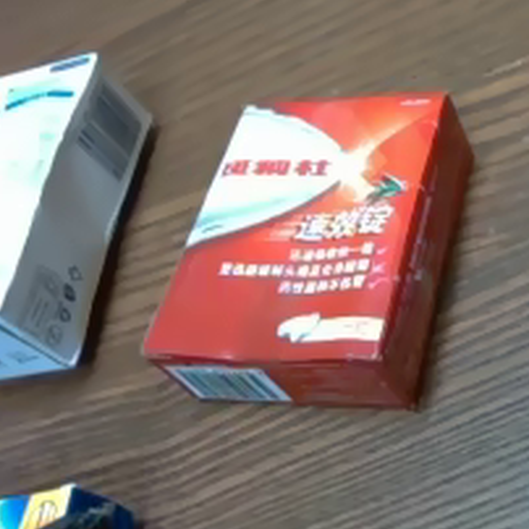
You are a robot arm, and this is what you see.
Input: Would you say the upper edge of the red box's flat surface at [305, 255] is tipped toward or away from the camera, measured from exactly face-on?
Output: Away from the camera.
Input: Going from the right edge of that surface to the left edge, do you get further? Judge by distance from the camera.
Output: Yep.
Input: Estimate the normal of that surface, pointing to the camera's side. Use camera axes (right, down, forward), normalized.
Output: x=-0.50, y=-0.51, z=-0.70
